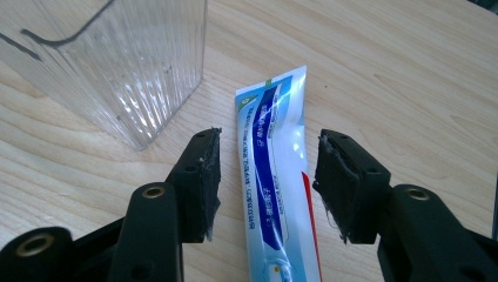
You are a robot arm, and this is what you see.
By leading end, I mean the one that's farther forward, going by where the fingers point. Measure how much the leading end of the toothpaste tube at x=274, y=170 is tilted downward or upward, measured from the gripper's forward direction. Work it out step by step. Ends: upper x=269, y=69; lower x=280, y=281
Axis, lower to upper (right, down, forward): [-0.01, -0.90, 0.44]
Fingers: [-0.01, -0.31, 0.95]
Result: Up by 46 deg.
